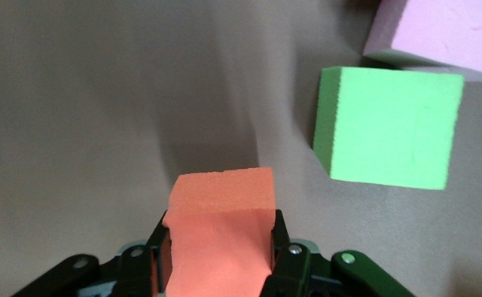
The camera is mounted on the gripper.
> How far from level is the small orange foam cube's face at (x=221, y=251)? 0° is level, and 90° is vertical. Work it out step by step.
Normal (right, down, forward): [-0.01, 0.17, -0.99]
Up: [-0.13, 0.22, -0.97]
Result: 7 degrees
